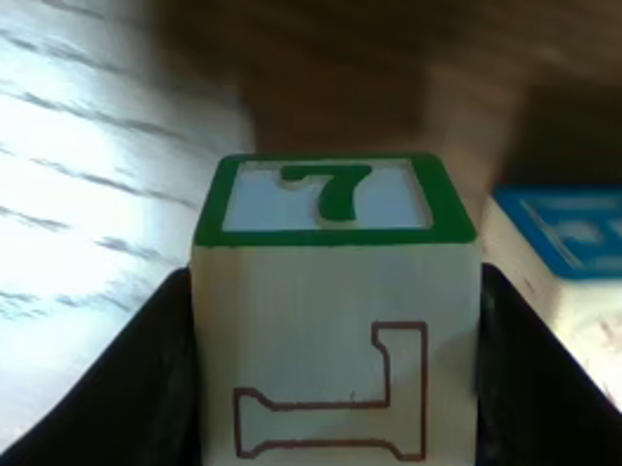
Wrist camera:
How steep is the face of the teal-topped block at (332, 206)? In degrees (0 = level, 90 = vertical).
88°
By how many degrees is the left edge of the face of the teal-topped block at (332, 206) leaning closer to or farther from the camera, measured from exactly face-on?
0°
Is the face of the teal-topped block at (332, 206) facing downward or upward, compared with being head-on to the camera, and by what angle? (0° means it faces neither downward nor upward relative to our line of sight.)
64° upward
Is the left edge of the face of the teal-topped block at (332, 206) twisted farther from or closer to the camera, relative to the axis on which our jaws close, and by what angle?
0°
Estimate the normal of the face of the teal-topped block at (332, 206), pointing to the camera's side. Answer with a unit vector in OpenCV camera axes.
[-0.01, -0.89, -0.46]
